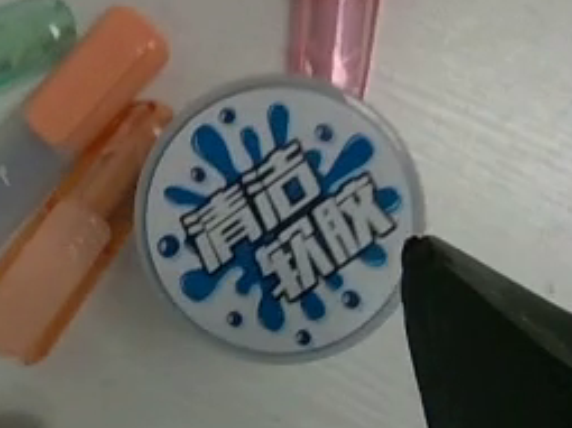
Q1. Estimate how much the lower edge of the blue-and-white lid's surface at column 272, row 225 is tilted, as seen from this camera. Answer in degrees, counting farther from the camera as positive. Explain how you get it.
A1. Normal (right, down, forward): (0.06, -0.02, -1.00)
Result: -1

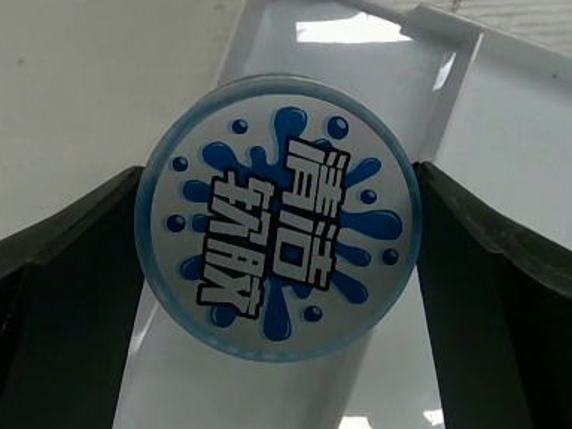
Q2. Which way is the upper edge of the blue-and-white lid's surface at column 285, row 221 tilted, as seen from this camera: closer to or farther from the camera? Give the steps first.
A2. Normal (right, down, forward): (0.01, 0.25, -0.97)
Result: closer to the camera

